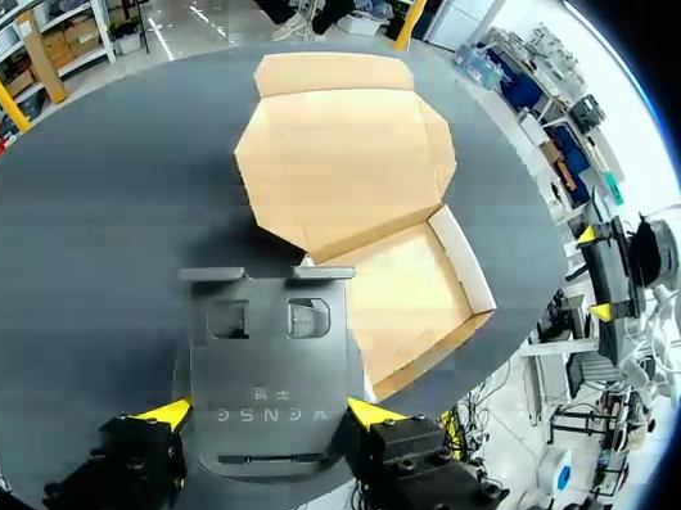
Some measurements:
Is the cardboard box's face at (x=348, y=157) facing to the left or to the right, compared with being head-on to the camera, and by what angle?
36° right.
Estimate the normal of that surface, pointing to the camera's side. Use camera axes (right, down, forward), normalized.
x=0.55, y=0.19, z=-0.82
